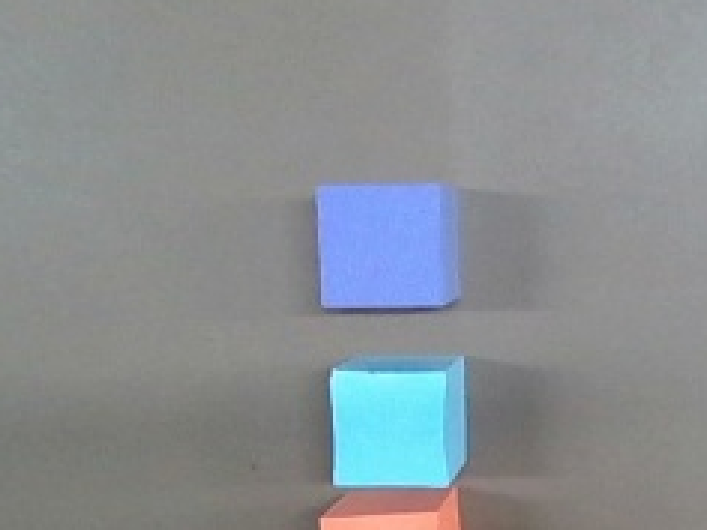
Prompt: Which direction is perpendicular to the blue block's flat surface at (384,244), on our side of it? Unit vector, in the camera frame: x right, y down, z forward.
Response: (-0.24, 0.10, -0.97)

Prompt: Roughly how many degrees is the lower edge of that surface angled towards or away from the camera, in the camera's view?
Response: 5 degrees away

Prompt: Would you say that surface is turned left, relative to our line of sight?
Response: yes

